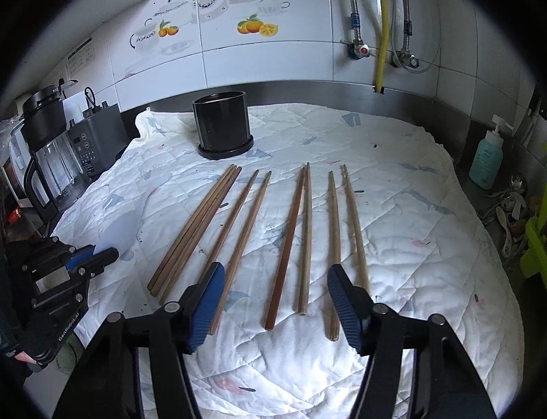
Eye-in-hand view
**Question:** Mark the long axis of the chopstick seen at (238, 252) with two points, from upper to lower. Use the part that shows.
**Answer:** (269, 170) and (210, 335)

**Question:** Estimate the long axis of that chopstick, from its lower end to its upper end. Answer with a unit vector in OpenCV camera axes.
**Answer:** x=0.19, y=-0.66, z=0.73

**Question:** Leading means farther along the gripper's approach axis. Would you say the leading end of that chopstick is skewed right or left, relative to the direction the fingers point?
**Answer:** right

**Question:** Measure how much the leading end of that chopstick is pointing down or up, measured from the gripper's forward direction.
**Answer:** 28° up

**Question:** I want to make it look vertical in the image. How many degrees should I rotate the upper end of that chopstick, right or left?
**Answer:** turn it 20° left

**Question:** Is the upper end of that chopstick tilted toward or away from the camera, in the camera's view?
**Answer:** away

